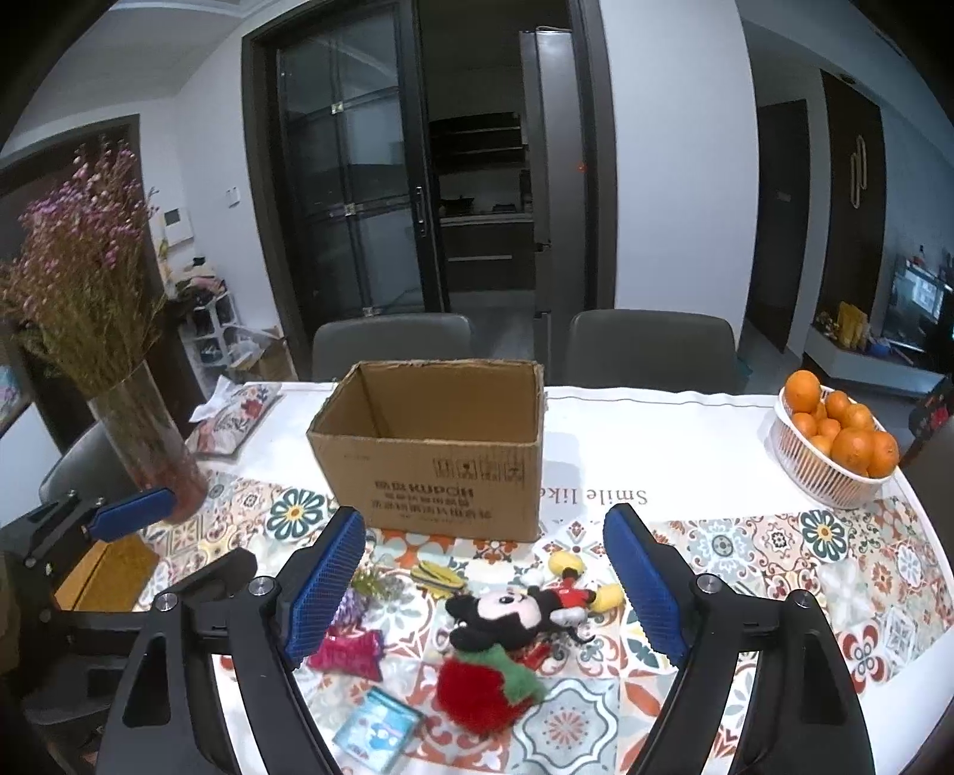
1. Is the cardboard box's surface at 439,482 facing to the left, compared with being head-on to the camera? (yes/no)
Yes.
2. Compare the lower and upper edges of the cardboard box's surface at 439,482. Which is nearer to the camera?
The upper edge.
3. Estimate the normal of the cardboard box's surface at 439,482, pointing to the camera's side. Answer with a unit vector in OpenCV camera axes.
(-0.16, 0.56, -0.82)
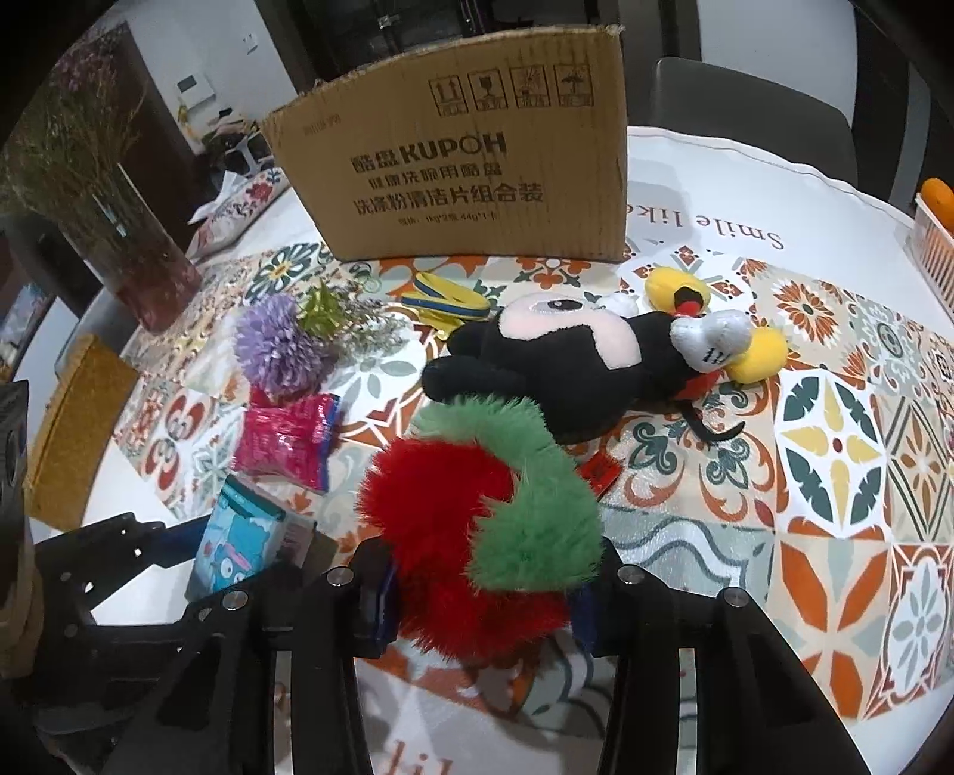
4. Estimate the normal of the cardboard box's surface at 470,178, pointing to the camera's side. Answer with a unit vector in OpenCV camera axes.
(-0.28, 0.85, -0.44)
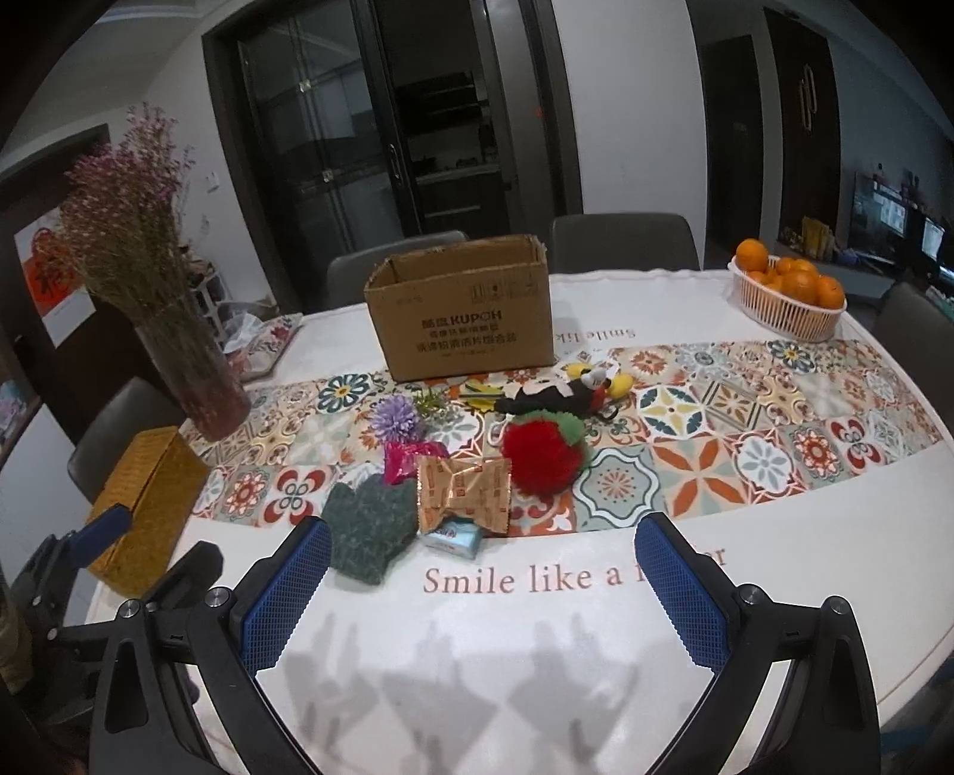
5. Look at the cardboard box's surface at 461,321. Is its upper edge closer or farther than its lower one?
Closer.
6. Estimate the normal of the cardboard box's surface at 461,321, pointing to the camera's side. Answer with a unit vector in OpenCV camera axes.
(-0.04, 0.64, -0.77)
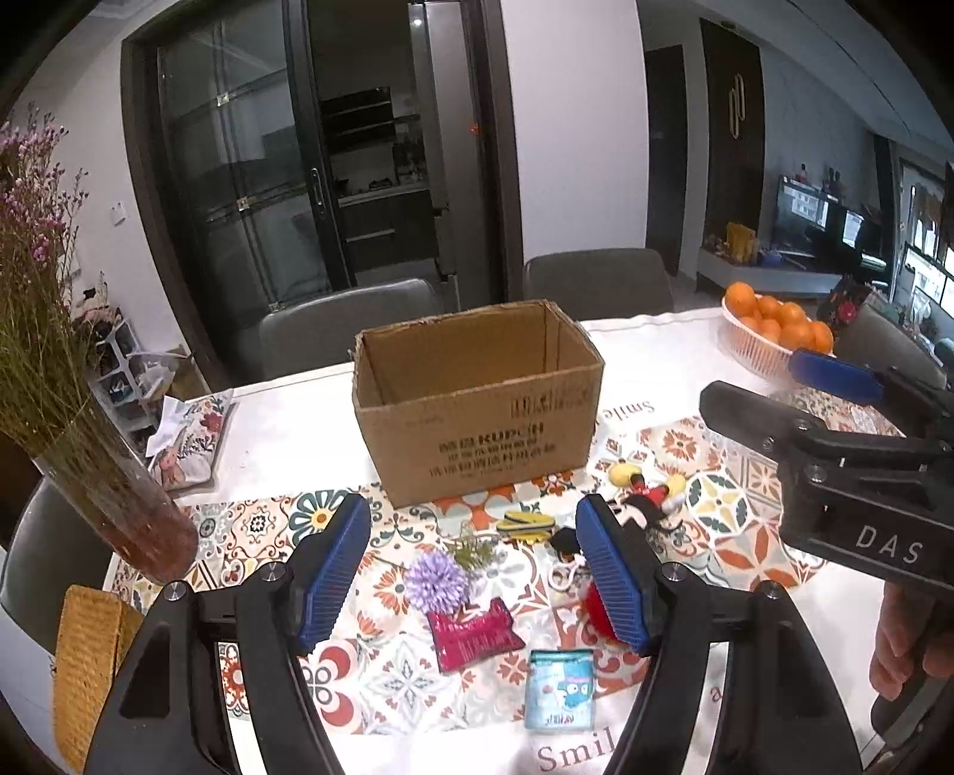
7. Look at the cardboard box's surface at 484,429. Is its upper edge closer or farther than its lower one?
Closer.
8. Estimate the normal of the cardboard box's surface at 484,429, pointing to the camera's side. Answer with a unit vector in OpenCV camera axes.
(0.20, 0.61, -0.77)
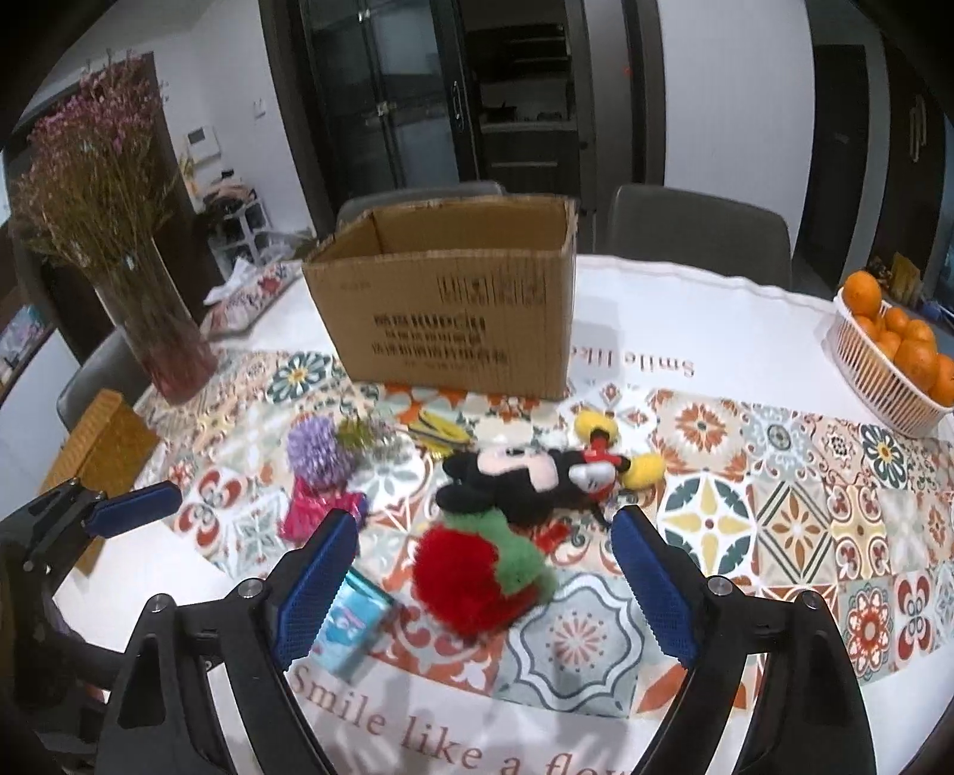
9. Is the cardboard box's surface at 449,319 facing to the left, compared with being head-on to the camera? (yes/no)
Yes.
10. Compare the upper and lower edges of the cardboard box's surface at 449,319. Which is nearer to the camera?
The upper edge.
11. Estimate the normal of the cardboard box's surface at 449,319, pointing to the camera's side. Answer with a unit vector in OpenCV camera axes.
(-0.26, 0.72, -0.64)
